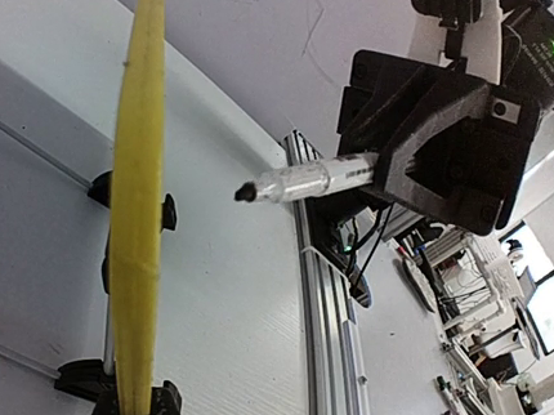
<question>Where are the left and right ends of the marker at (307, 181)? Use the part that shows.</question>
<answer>(234, 195) and (380, 166)</answer>
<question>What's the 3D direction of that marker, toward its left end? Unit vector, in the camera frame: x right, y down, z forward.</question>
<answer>[-0.64, 0.15, -0.75]</answer>
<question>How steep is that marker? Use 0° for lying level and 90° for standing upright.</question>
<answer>17°</answer>
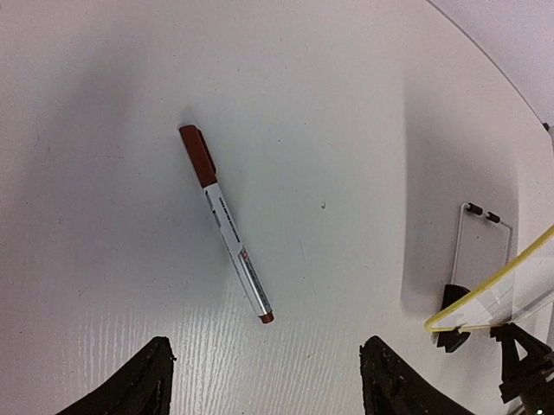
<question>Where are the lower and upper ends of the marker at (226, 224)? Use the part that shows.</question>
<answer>(268, 323) and (188, 124)</answer>
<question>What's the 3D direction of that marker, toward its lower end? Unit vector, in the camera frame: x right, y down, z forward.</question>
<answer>[0.35, 0.93, 0.13]</answer>
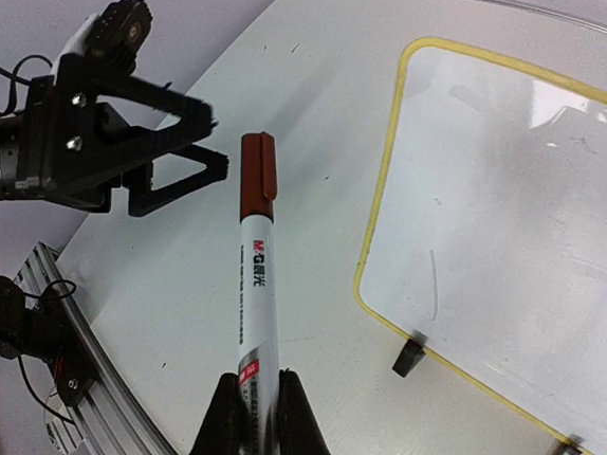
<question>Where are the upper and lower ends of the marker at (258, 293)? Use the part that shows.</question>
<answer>(256, 132) and (260, 454)</answer>
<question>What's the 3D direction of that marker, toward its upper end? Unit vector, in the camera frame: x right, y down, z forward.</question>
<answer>[-0.08, -0.85, 0.52]</answer>
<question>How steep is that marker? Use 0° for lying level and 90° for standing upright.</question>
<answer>3°</answer>
